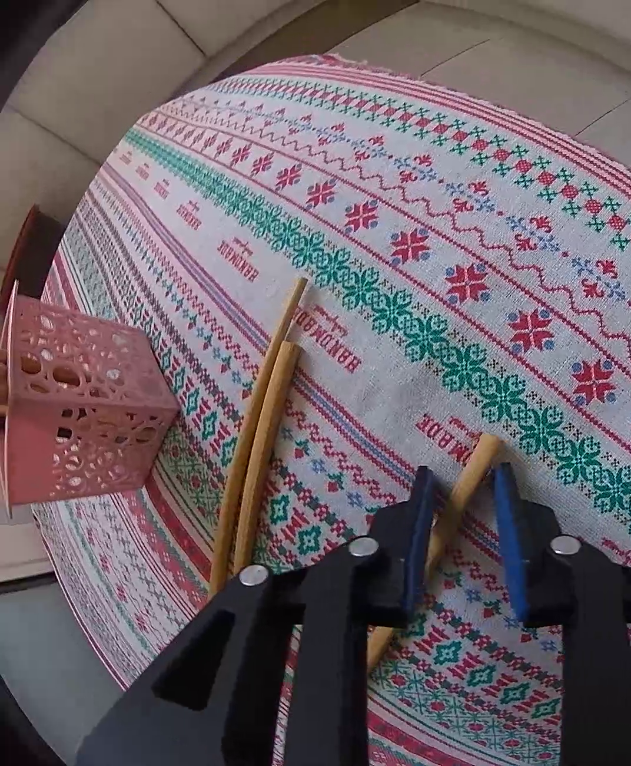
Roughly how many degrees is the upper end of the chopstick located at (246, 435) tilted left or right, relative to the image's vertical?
Right by 15 degrees

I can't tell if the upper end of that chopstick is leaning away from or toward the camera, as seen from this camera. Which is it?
Toward

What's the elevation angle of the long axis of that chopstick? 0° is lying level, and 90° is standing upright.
1 degree

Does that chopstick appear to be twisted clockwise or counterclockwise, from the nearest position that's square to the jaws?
Clockwise

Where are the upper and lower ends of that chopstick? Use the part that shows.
(304, 278) and (216, 598)

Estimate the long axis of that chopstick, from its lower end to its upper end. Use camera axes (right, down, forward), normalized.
(0.35, -0.93, -0.08)

